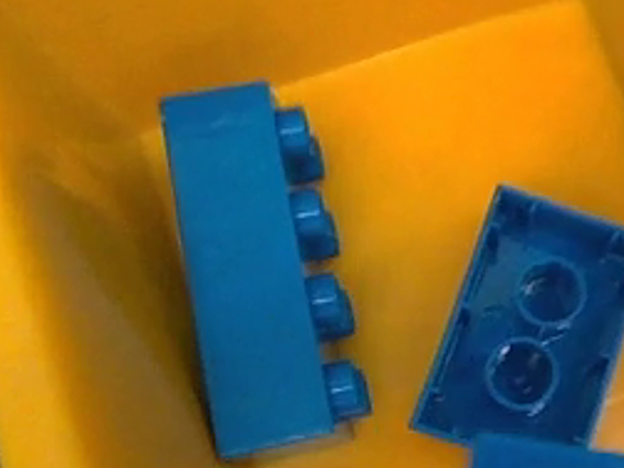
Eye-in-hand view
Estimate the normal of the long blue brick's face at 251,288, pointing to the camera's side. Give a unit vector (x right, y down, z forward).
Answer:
x=-0.21, y=-0.20, z=-0.96
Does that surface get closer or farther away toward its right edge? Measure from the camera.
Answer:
closer
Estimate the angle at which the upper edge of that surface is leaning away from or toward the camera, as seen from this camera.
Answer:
away from the camera by 9°
